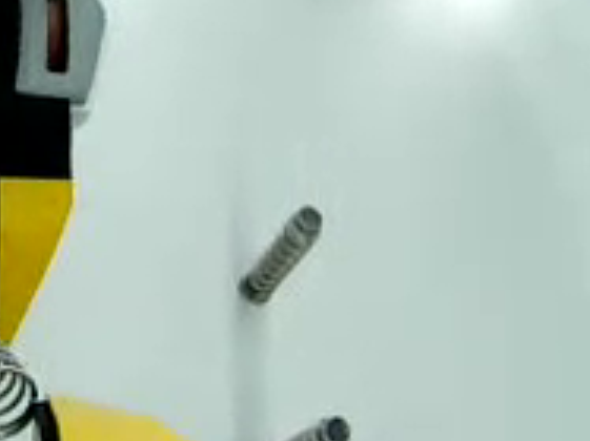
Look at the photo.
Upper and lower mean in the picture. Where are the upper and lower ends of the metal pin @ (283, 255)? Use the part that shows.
(317, 210) and (247, 299)

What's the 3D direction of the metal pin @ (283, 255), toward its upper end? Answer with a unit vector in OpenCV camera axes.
x=0.42, y=-0.57, z=-0.71

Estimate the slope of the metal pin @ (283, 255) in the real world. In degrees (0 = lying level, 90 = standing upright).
89 deg

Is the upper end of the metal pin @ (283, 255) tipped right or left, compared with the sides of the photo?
Right

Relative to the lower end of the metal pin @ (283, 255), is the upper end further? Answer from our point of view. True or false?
False

